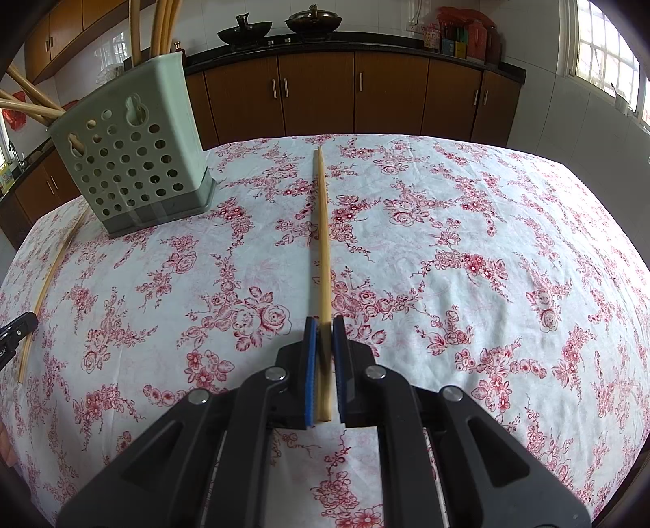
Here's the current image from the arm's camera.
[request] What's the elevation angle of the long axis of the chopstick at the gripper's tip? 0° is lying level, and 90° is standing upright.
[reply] 1 degree.
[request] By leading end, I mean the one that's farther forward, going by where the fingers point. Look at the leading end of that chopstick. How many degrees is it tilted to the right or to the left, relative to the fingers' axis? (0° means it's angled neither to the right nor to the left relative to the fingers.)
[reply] Left by 1 degree.
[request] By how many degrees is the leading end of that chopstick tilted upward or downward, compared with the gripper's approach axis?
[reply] Up by 35 degrees.
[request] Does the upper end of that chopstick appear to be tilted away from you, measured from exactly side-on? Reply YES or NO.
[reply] YES
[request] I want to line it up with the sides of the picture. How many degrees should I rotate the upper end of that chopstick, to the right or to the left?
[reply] Turn it right by 1 degree.
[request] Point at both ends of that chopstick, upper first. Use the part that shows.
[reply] column 322, row 146 and column 327, row 421
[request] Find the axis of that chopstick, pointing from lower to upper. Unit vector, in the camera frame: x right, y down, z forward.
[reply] [-0.02, -0.76, 0.65]
